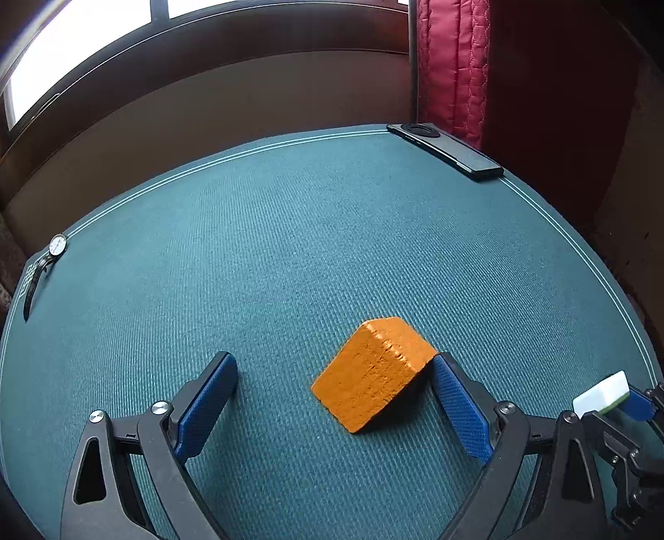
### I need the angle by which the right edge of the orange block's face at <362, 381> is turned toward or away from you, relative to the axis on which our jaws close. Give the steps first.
Normal (right, down, forward): (-0.57, -0.18, -0.80)
Line between the fingertips: (1.00, 0.01, 0.01)
Result: 36° toward me

